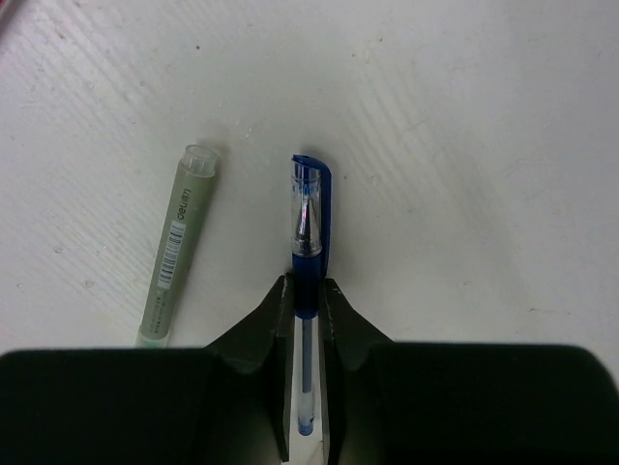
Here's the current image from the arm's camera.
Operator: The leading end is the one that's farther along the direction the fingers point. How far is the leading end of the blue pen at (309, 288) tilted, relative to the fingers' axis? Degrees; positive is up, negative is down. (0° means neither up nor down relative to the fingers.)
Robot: 73
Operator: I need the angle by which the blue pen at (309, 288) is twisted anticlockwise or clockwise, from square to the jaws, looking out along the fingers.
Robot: 3° clockwise.
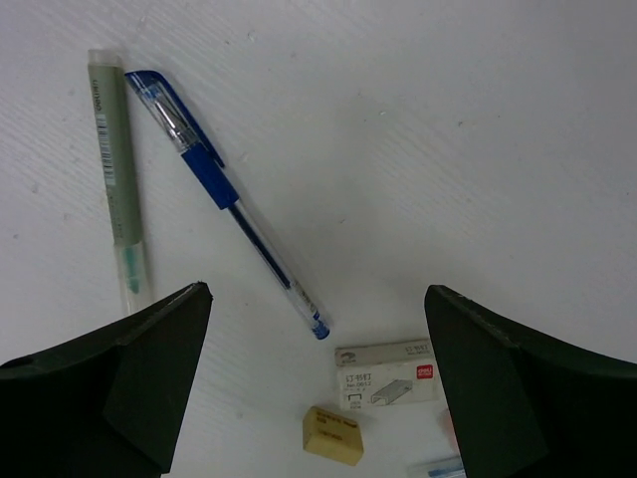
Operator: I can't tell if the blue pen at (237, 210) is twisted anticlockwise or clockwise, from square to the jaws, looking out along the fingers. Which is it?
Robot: Anticlockwise.
